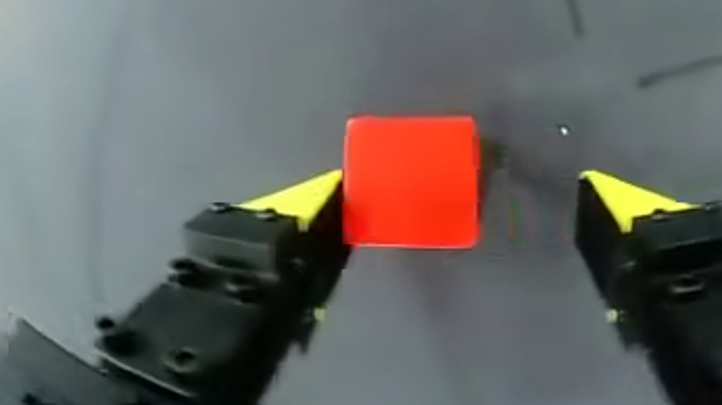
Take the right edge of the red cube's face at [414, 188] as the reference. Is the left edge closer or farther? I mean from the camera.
farther
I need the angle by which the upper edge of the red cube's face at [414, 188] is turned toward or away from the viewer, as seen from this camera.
away by 1 degree
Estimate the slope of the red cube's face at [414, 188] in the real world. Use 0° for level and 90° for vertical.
1 degree
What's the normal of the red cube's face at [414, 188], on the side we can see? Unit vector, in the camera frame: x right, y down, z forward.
x=-0.29, y=0.00, z=-0.96
